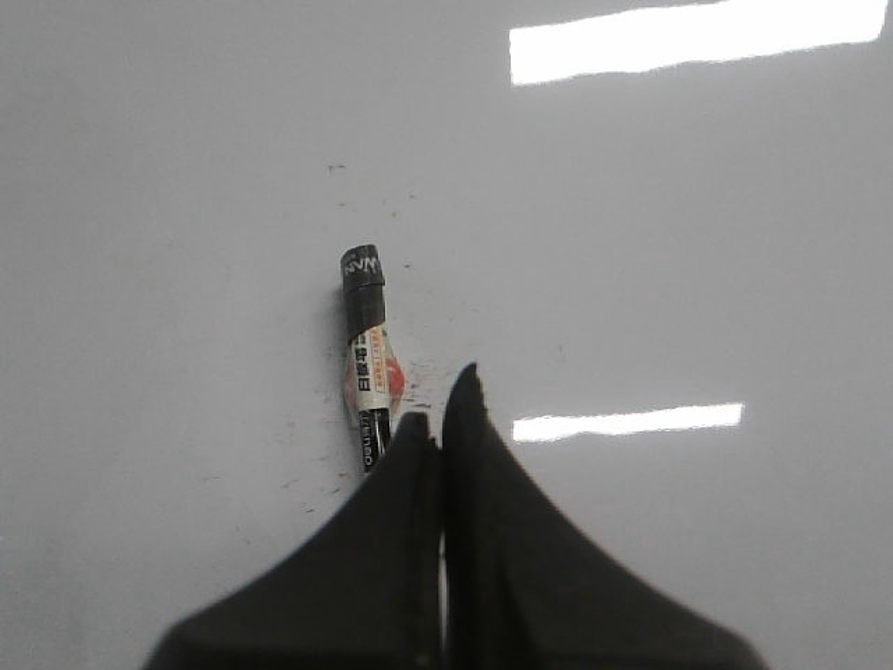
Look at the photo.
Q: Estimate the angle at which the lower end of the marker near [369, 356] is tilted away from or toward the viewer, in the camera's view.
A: Toward the viewer by 7 degrees.
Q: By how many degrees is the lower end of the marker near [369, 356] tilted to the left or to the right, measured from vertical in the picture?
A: To the right by 5 degrees.
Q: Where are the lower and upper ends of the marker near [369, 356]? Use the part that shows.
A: [378, 470] and [360, 245]
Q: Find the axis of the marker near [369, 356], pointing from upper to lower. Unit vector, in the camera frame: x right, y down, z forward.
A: [0.10, 0.98, -0.14]
